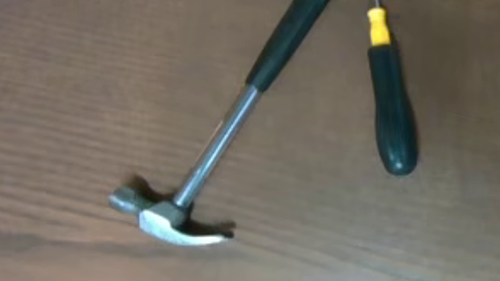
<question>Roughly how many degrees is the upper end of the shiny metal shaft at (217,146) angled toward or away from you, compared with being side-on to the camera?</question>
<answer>4° toward me.</answer>
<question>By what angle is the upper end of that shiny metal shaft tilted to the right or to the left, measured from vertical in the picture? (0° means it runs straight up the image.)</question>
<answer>32° to the right.</answer>
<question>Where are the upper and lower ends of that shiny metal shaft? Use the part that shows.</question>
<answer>(254,87) and (178,207)</answer>
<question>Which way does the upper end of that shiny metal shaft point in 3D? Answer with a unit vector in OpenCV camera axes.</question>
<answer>[0.52, -0.86, -0.03]</answer>
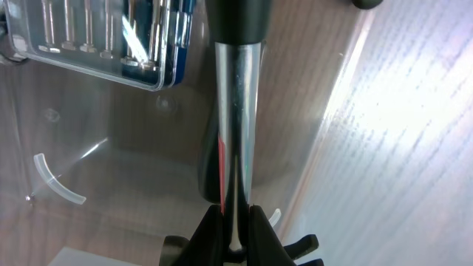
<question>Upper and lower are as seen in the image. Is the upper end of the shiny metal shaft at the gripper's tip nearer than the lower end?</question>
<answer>Yes.</answer>
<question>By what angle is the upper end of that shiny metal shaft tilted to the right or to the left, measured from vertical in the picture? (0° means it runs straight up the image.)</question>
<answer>1° to the right.</answer>
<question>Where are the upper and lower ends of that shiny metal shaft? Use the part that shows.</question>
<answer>(238,43) and (235,251)</answer>
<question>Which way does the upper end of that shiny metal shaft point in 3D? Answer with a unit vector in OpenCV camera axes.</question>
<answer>[0.01, -0.90, -0.43]</answer>
